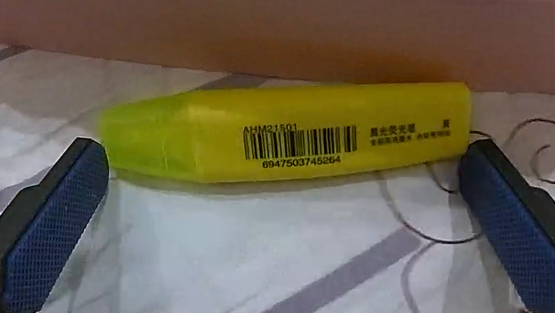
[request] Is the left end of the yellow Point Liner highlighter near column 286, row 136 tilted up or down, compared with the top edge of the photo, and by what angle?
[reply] Down by 5°.
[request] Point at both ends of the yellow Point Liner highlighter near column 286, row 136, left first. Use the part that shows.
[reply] column 100, row 145 and column 472, row 112
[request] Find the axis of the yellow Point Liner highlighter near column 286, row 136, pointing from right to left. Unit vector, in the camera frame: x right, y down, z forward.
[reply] (-1.00, 0.08, 0.02)
